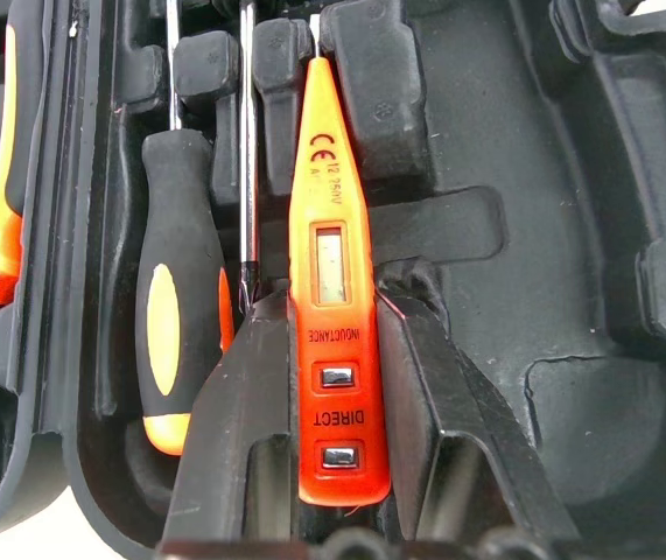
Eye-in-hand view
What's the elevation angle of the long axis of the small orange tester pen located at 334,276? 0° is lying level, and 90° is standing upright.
4°
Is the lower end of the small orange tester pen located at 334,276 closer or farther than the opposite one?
Closer
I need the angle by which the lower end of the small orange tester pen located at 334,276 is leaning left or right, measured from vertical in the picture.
4° right
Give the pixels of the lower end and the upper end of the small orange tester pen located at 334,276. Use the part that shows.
349,505 and 317,47
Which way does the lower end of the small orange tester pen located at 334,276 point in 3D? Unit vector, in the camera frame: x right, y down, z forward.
x=0.06, y=0.94, z=-0.34
